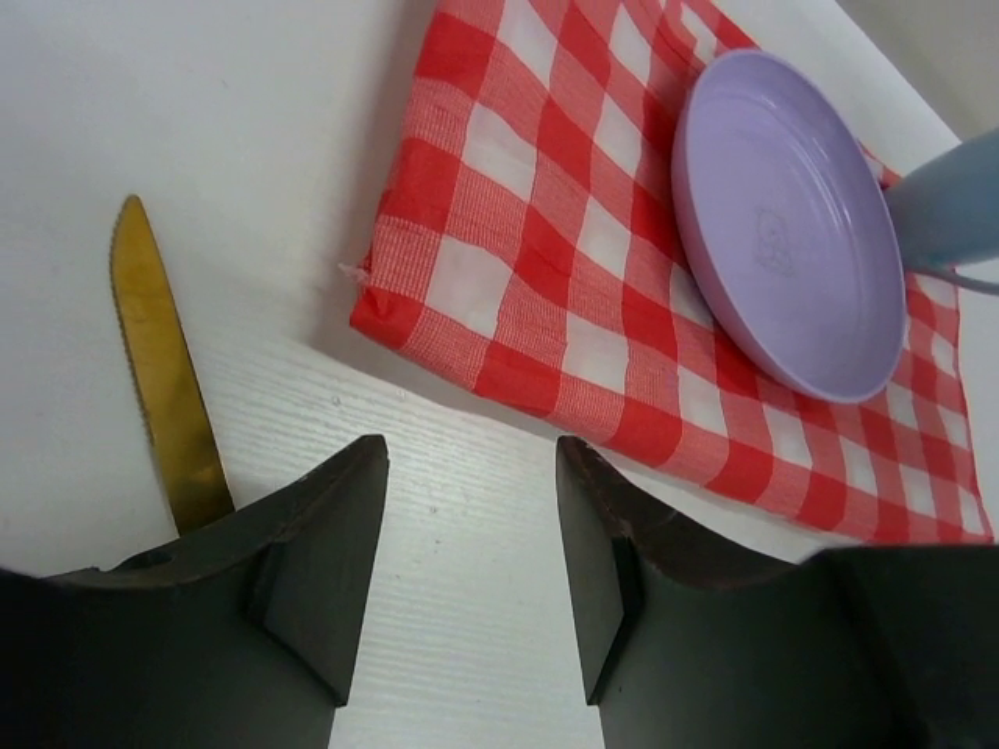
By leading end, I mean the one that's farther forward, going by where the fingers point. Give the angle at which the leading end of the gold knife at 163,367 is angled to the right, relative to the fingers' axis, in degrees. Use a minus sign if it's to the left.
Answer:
-19
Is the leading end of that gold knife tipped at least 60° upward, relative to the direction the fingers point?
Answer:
No
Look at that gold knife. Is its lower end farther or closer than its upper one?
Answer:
Closer
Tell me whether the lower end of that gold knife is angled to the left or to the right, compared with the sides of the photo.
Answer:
To the right
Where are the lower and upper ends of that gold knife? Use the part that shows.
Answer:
202,528 and 121,196
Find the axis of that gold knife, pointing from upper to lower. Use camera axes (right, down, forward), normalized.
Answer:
[0.27, 0.96, -0.08]
